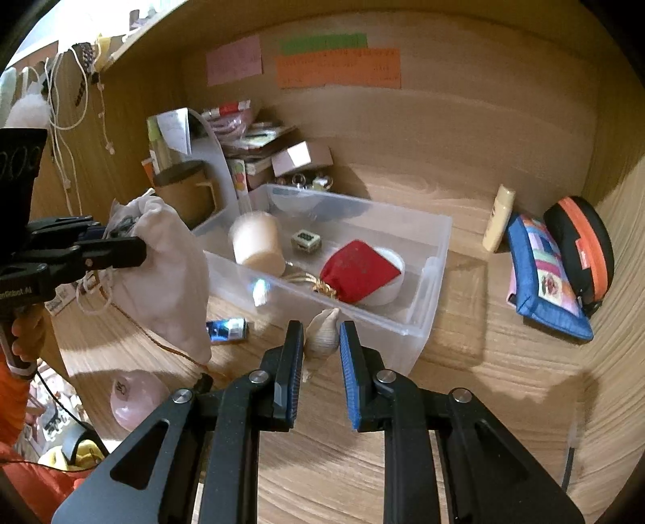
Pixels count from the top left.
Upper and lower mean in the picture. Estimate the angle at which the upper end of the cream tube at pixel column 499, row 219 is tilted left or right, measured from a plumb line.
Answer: 0 deg.
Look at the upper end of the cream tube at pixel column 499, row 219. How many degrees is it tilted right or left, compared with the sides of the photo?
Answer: Right by 19 deg.
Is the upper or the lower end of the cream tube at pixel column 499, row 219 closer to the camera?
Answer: Upper.
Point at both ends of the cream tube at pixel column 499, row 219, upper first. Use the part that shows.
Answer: column 508, row 187 and column 487, row 250
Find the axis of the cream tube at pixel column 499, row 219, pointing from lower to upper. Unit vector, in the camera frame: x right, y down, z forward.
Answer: [-0.07, -0.75, -0.66]
